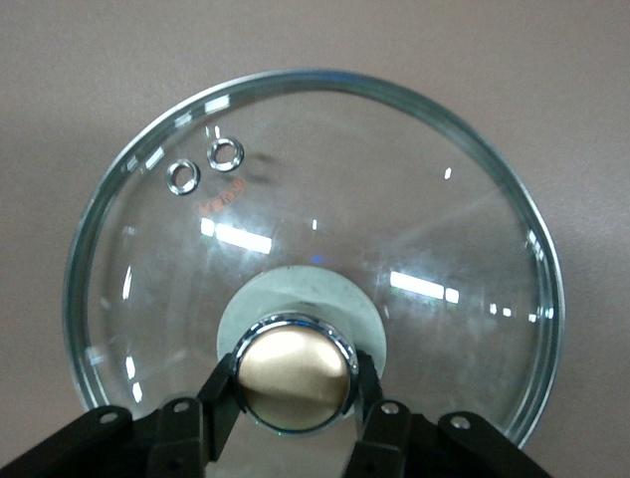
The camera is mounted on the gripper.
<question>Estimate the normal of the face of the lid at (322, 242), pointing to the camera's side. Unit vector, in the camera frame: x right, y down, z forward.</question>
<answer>x=-0.07, y=0.12, z=-0.99</answer>
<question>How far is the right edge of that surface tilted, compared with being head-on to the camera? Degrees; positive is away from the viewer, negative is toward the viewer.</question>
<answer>-3</answer>
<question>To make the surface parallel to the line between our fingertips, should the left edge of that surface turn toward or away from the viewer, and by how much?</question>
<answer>Turn it toward the viewer by 3 degrees</answer>
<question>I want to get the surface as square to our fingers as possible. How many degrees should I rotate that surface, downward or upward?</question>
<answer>Turn it upward by 2 degrees</answer>
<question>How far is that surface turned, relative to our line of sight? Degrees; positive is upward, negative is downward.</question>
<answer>-7</answer>
